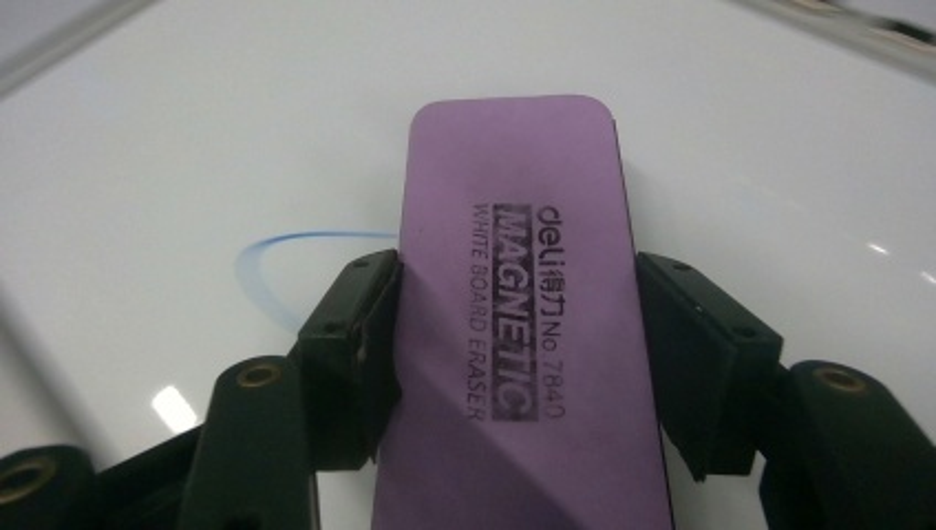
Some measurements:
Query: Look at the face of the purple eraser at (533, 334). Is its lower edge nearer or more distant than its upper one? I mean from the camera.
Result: Nearer.
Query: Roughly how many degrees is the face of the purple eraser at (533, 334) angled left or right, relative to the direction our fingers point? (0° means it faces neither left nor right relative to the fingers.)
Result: 6 degrees left.
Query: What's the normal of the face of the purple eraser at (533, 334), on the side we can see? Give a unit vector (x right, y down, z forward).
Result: x=-0.08, y=-0.38, z=-0.92
